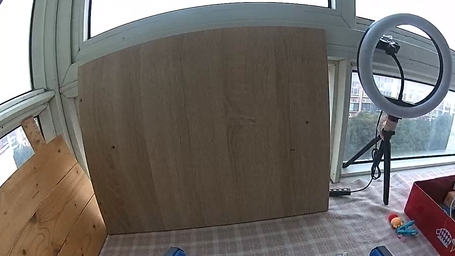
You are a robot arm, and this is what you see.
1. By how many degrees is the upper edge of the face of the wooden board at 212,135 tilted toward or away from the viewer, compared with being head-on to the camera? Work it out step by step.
Normal (right, down, forward): x=-0.02, y=0.09, z=-1.00
Result: 7° toward the viewer
